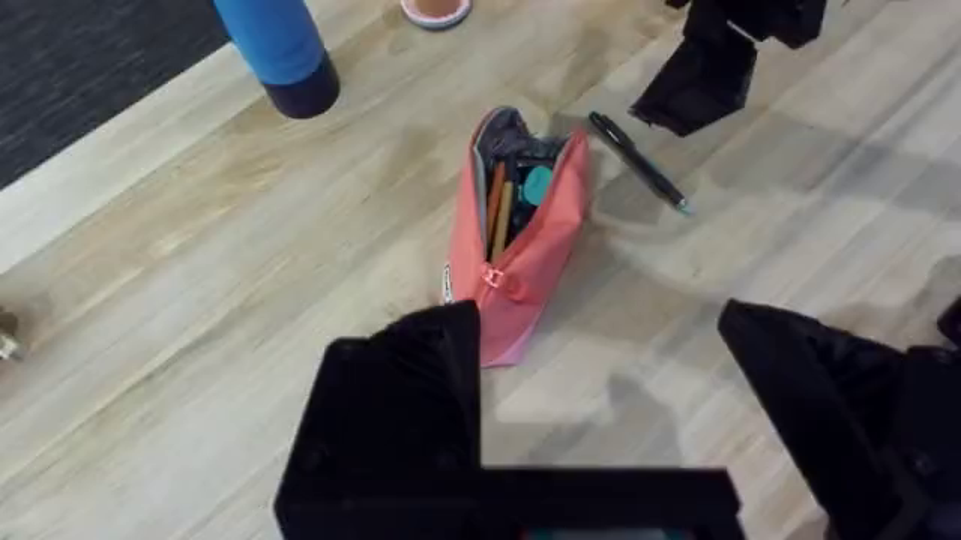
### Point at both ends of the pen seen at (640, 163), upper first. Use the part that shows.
(591, 112) and (690, 214)

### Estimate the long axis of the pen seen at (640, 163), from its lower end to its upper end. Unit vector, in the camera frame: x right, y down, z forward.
(-0.60, -0.75, 0.28)

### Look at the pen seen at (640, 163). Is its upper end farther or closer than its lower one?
Farther.

